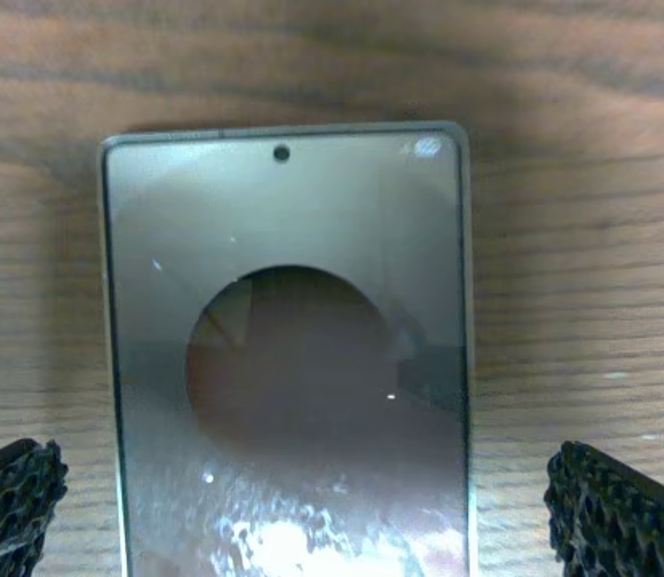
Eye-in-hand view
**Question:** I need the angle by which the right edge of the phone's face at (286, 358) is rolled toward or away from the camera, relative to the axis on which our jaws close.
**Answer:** Away by 3 degrees.

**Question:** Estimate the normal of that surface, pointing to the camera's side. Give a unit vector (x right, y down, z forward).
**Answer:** (0.10, 0.06, -0.99)

